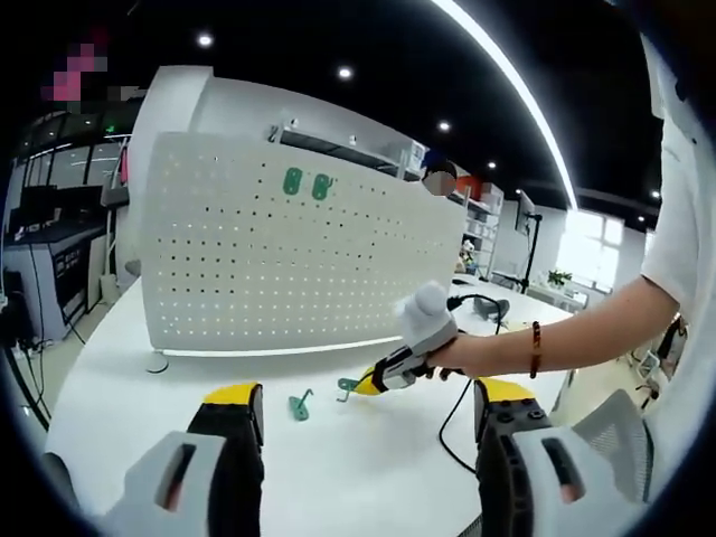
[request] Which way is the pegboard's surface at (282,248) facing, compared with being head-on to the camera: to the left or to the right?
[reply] Right
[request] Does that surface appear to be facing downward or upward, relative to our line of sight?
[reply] Down
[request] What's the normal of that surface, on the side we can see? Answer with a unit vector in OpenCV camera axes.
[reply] (0.50, 0.26, -0.83)
